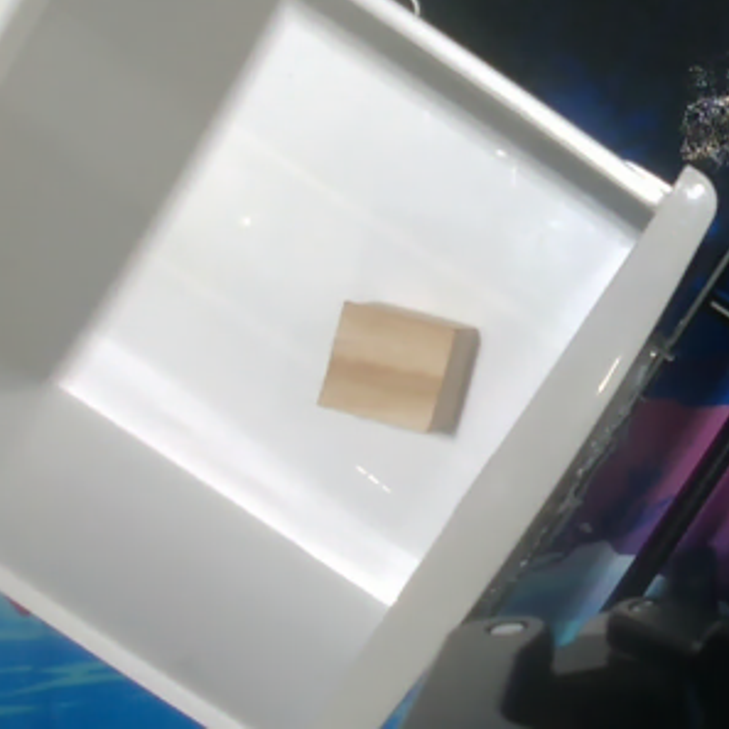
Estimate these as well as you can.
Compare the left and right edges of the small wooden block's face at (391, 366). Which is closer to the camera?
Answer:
Right
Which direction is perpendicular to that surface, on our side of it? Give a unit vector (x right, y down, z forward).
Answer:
[-0.24, -0.03, -0.97]
